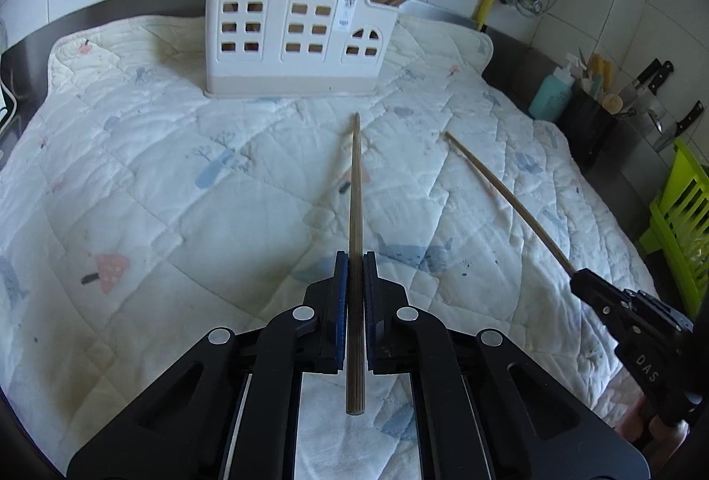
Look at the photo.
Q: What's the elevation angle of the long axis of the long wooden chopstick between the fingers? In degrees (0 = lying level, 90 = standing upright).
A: 6 deg
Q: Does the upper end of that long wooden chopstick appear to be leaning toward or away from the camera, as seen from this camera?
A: Away
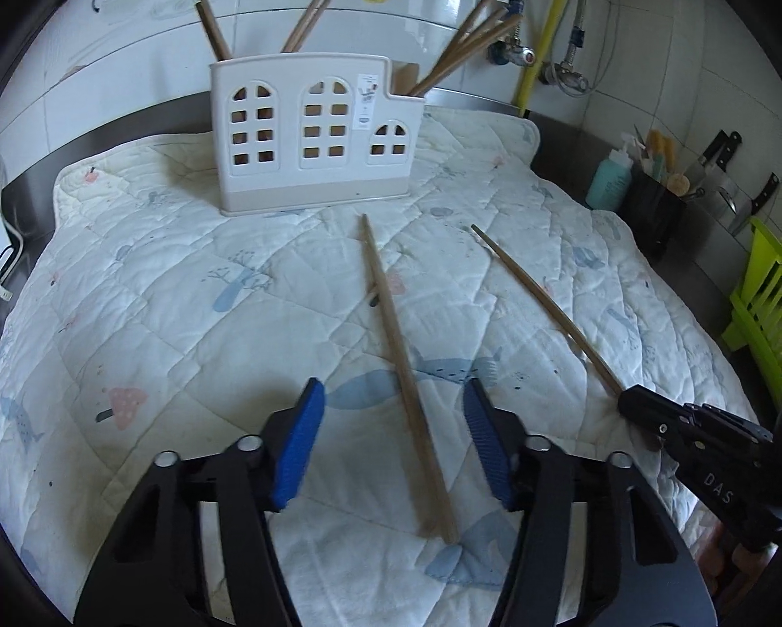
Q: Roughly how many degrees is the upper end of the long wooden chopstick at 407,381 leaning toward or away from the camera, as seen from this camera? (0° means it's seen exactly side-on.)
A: 39 deg away
